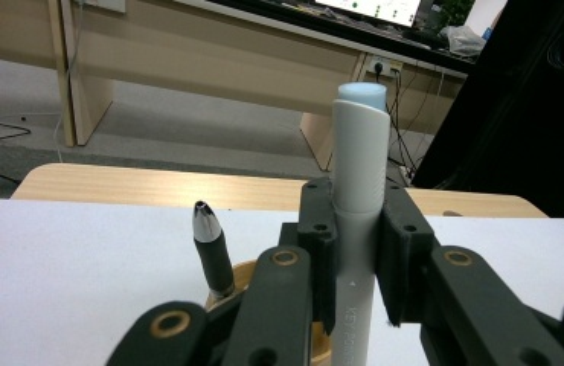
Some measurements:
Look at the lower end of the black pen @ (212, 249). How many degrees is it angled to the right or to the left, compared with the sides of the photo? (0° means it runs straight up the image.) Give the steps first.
Ends: lower (225, 297); upper (199, 201)
Result: To the right by 15°

